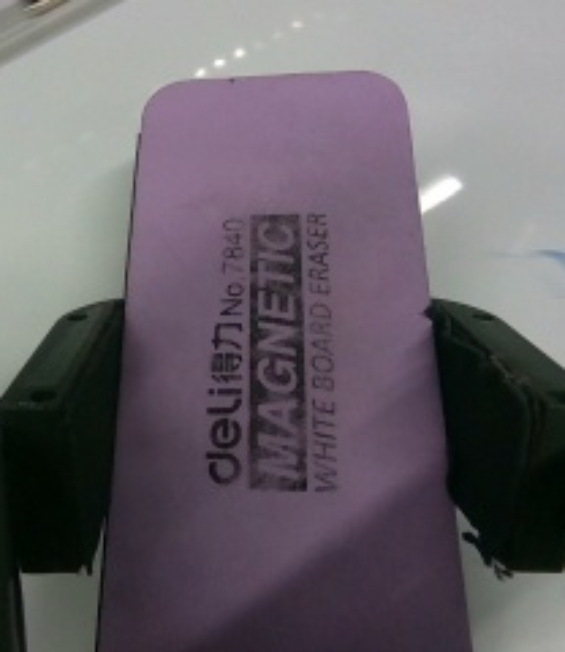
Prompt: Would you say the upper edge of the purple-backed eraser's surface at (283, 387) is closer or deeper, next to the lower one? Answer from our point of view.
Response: deeper

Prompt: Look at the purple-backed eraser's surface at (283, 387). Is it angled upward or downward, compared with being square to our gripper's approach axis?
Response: up

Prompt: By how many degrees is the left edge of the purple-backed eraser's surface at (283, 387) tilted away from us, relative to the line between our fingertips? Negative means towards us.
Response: 4

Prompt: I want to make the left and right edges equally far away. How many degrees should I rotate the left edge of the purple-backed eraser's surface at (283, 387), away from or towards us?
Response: turn it 2° away from us

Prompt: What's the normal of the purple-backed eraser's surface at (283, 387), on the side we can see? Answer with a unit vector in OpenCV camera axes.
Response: x=0.03, y=-0.33, z=-0.94

